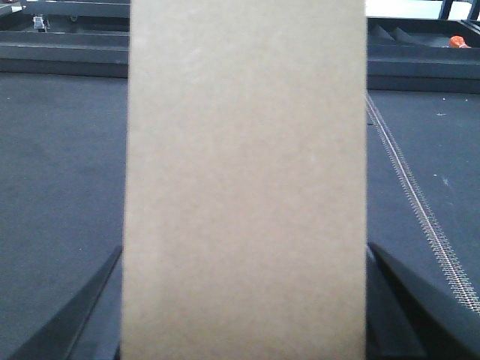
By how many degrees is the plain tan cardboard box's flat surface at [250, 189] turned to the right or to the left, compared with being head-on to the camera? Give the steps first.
Normal (right, down, forward): [-0.03, -0.01, -1.00]
Result: 0 degrees

